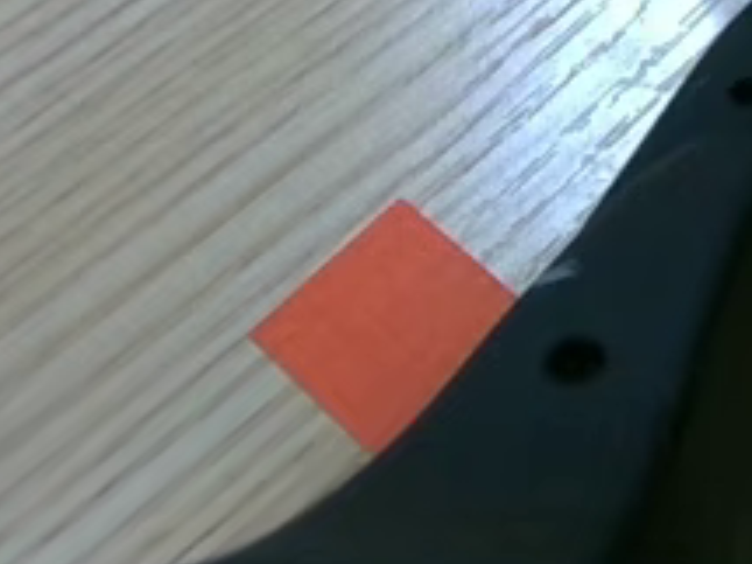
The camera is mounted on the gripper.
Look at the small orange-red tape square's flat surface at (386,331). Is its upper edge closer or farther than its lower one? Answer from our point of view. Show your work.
Normal (right, down, forward): x=-0.29, y=-0.35, z=-0.89
Result: farther

